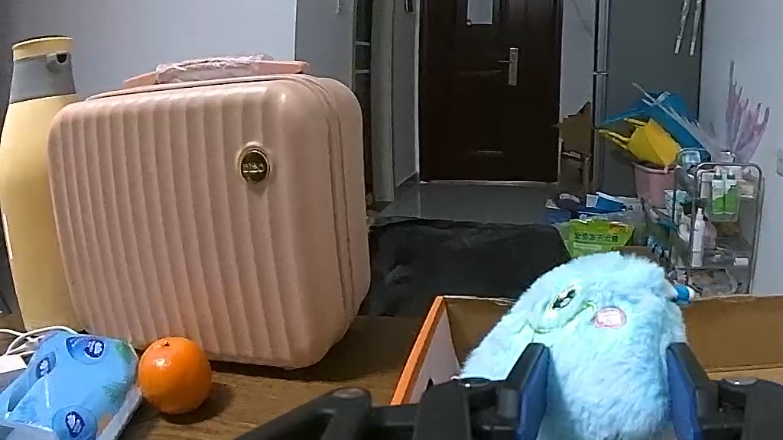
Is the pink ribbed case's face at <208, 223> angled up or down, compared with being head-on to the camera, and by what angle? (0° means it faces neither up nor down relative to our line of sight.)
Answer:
Down by 18°
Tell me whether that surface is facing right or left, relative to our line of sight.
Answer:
Left
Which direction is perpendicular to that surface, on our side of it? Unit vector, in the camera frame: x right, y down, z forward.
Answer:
x=-0.24, y=0.26, z=-0.94
